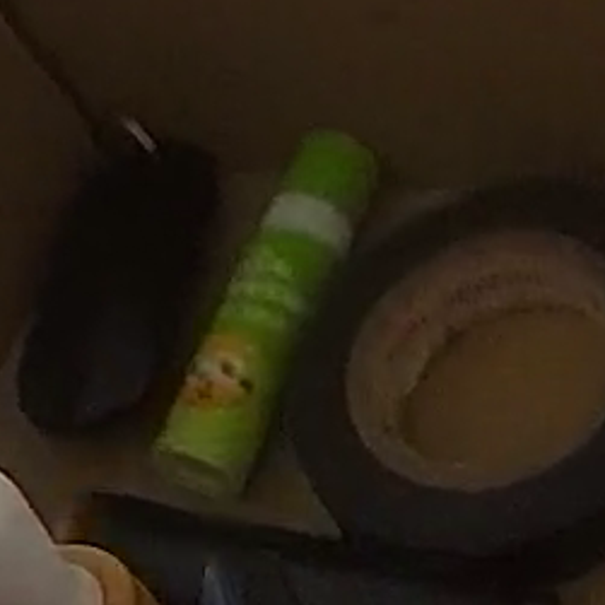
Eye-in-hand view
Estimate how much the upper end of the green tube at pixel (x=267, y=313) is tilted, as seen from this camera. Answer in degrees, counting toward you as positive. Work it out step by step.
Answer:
Ends: upper (x=348, y=136); lower (x=183, y=489)
Axis, lower to upper (right, down, forward): x=0.38, y=-0.82, z=0.43
Result: -25
